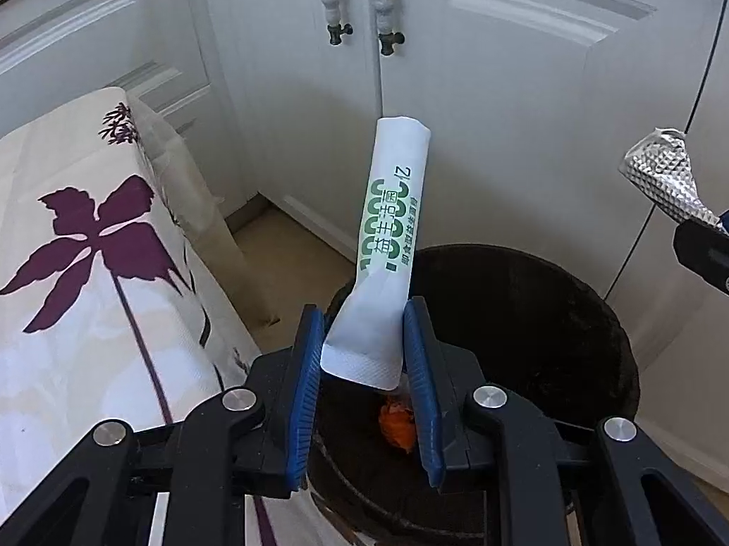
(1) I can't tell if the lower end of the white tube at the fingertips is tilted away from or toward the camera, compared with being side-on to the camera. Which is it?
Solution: Toward
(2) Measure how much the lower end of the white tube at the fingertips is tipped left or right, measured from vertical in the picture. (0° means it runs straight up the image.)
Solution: Left by 10 degrees
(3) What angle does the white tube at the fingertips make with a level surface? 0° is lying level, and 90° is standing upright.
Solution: 15 degrees
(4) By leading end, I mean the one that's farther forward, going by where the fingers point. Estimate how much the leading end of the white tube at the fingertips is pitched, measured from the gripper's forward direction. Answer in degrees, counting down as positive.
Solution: -44
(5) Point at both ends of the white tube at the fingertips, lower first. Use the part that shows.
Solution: (360, 385) and (407, 117)
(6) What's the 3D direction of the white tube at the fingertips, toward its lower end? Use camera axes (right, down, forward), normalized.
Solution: [-0.18, 0.91, -0.37]
